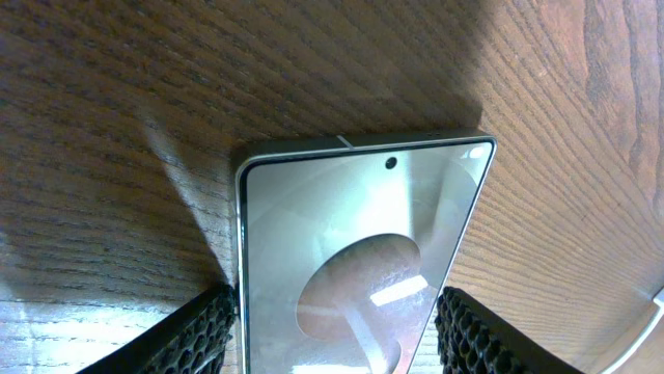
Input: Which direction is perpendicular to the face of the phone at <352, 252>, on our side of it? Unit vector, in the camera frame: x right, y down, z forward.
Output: [0.40, 0.49, -0.77]
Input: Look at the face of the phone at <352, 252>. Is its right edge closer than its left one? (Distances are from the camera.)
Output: no
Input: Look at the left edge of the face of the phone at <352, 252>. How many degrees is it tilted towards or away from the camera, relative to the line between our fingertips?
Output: towards by 24 deg
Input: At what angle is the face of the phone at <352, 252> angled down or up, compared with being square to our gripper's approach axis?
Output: down by 6 deg
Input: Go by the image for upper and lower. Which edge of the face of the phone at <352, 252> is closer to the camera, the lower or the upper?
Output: upper
